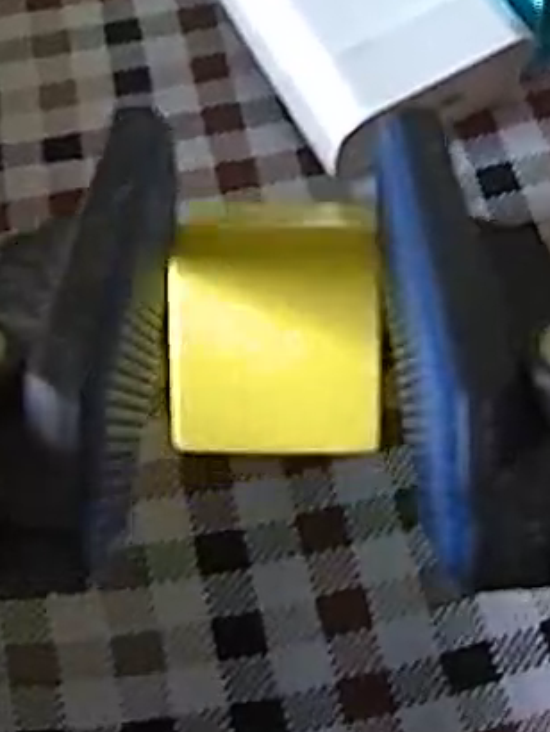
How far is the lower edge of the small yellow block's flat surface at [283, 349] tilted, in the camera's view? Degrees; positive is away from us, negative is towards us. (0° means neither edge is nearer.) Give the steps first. Normal (right, down, forward): (-0.08, 0.24, -0.97)
Result: 13
